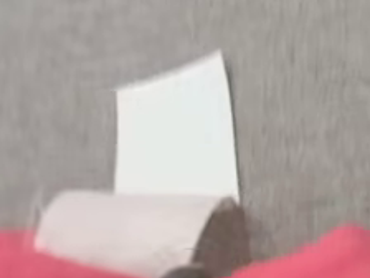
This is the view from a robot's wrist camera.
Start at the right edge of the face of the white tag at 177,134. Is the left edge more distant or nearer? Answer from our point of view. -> more distant
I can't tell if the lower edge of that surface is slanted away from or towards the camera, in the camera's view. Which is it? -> towards
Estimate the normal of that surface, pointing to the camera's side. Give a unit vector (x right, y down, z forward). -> (-0.47, -0.44, -0.77)
